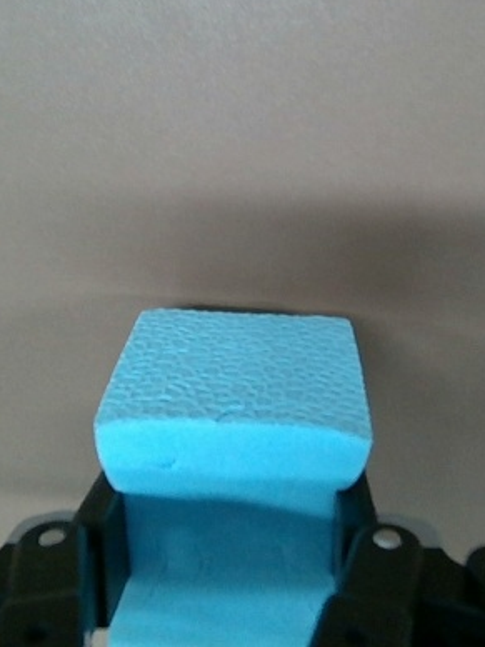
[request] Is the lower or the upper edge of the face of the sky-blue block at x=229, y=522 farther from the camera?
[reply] Lower
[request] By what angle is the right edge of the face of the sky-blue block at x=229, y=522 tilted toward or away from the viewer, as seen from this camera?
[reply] 5° toward
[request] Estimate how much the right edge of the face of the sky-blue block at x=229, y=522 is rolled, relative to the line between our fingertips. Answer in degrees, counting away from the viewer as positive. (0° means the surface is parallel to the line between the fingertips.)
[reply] -1
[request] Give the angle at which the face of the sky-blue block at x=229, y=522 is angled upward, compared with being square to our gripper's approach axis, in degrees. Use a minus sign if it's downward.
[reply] -6
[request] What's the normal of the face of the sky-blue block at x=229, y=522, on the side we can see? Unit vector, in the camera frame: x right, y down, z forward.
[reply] (-0.06, 0.34, -0.94)
